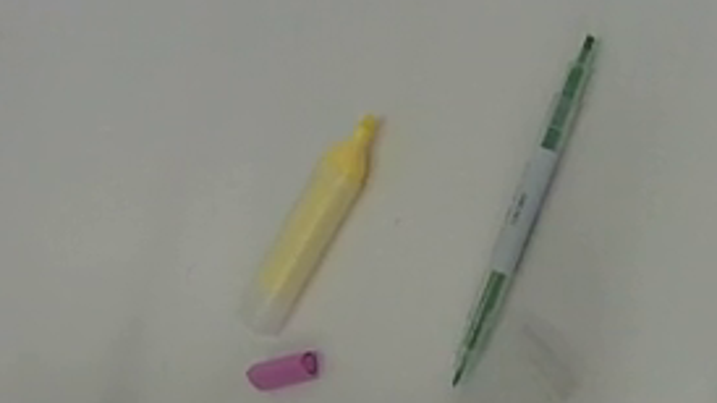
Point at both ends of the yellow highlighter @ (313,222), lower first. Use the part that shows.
(253,328) and (373,115)
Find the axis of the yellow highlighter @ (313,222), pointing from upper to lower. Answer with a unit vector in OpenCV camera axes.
[-0.50, 0.86, 0.07]
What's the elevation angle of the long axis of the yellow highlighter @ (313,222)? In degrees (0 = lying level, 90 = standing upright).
1°
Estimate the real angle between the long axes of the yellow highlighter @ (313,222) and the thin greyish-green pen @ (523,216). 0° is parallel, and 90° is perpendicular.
11°
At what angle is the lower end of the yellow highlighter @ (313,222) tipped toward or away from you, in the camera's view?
6° away
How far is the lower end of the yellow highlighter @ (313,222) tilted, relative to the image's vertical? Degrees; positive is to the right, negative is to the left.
-30
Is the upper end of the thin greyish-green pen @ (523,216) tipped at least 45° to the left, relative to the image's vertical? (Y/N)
N
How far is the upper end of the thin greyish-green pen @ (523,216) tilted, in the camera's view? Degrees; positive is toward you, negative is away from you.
-5
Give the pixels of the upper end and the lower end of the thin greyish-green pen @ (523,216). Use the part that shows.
(592,36) and (458,384)
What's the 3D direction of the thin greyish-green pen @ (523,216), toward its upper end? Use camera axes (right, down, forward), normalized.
[0.35, -0.93, 0.03]
